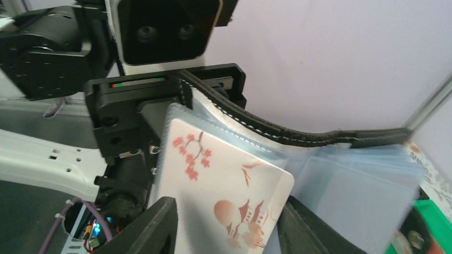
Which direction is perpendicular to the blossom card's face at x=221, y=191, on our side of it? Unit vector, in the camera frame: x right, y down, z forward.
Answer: (-0.47, 0.15, -0.87)
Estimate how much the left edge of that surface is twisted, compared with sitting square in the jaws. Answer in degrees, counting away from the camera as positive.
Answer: 26
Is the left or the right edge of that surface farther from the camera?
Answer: The left edge.
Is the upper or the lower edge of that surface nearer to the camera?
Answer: The upper edge.
